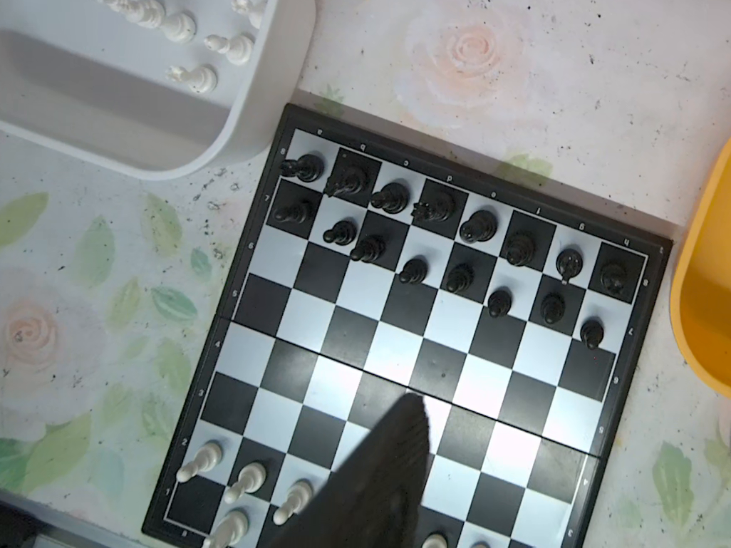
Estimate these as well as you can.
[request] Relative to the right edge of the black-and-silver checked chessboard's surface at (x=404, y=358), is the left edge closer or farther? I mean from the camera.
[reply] farther
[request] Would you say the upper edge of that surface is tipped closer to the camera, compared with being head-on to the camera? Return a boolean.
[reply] true
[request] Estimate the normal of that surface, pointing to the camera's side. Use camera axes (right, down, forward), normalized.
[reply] (-0.41, 0.17, -0.89)
